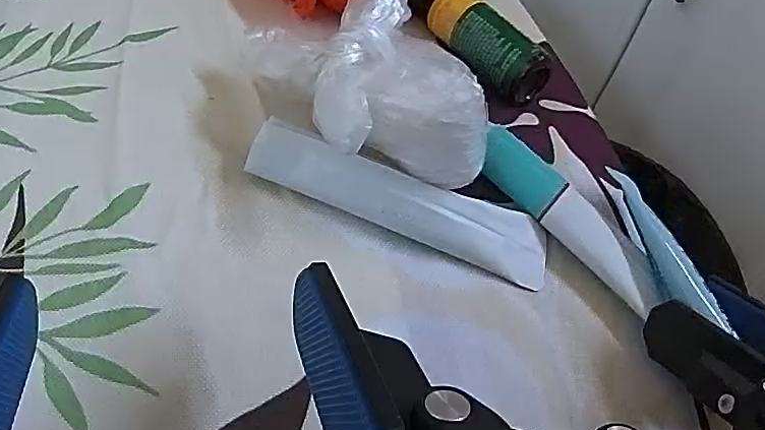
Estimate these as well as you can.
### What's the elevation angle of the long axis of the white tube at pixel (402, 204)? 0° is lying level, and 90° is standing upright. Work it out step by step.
Ends: left (252, 144); right (550, 265)
Axis, right to left (right, down, forward): [-0.92, -0.37, -0.13]
Up: [0.30, -0.60, -0.74]
Result: 3 degrees

